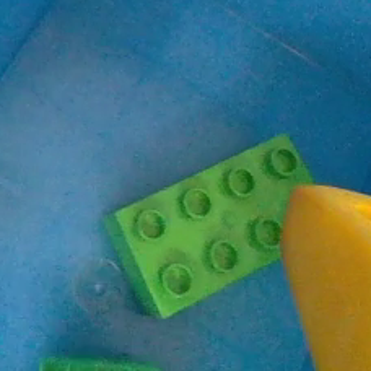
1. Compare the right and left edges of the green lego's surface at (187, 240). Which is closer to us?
left
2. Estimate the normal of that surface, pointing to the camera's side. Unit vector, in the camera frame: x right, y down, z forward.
x=0.34, y=-0.13, z=-0.93
